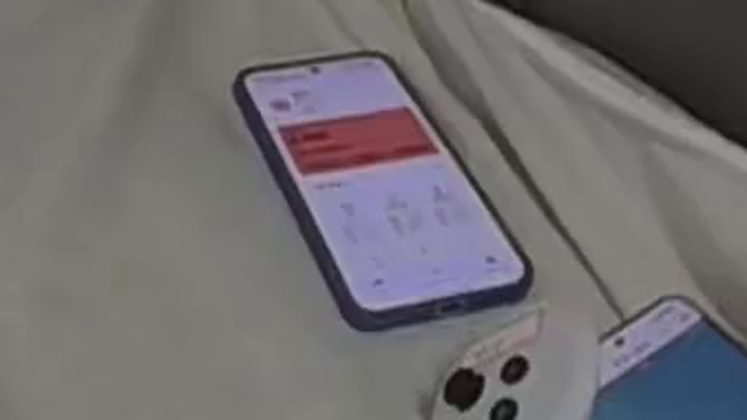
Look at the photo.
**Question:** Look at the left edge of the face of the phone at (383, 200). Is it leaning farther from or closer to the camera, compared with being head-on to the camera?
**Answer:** Closer.

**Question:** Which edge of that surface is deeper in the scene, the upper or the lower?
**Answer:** Upper.

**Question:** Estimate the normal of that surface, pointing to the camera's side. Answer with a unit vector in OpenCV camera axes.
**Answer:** [0.14, -0.76, -0.63]

